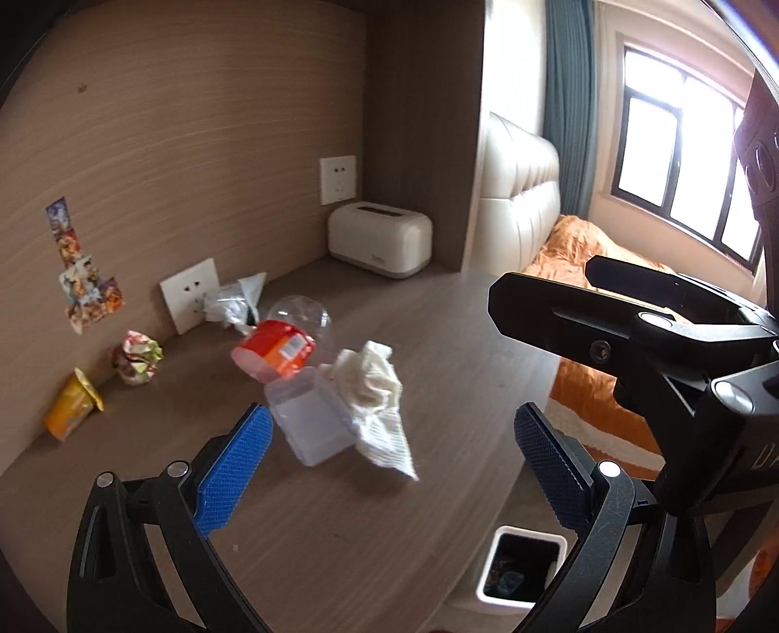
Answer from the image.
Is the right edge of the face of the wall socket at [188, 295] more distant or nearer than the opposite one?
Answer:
more distant
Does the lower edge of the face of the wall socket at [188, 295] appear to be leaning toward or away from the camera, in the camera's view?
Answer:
away from the camera
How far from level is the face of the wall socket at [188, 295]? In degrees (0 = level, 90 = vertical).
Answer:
89 deg
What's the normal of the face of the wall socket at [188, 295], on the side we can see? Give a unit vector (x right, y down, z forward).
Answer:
(0.82, 0.34, -0.47)
